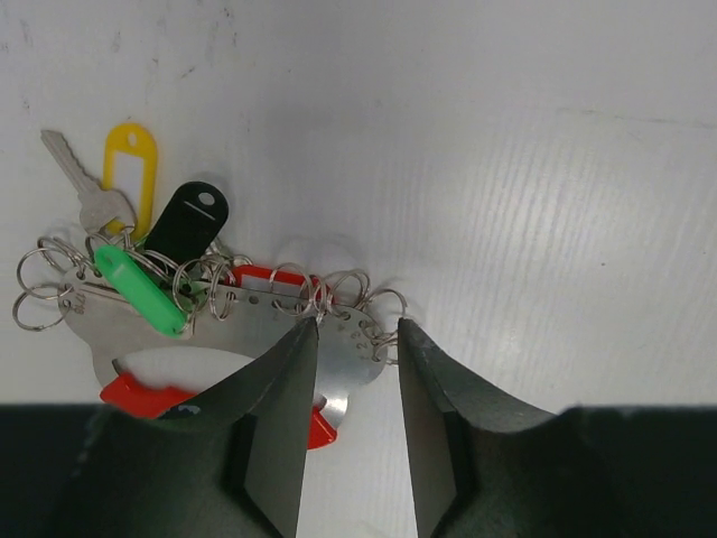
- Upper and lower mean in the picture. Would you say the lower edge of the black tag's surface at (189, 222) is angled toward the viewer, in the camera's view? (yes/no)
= No
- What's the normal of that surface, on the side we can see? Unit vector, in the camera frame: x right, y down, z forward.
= x=0.05, y=0.39, z=-0.92
